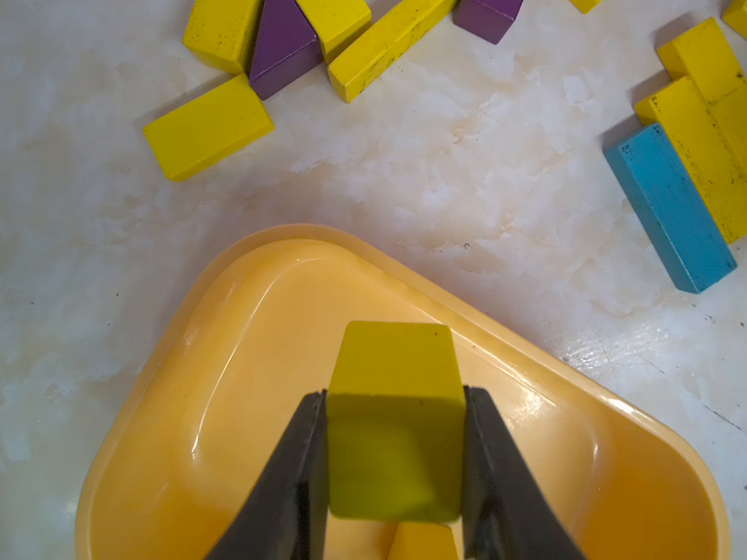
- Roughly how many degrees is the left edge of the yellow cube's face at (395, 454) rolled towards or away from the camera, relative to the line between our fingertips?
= 3 deg away
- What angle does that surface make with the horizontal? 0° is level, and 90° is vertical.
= 10 deg
